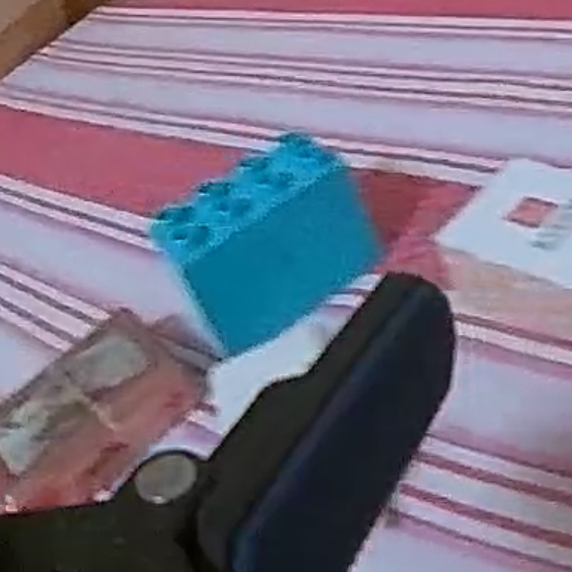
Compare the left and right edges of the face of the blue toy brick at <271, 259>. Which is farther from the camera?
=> Right.
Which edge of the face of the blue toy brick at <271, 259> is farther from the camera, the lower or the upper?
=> Lower.
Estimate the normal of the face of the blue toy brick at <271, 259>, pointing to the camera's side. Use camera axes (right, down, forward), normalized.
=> x=0.42, y=0.38, z=-0.83
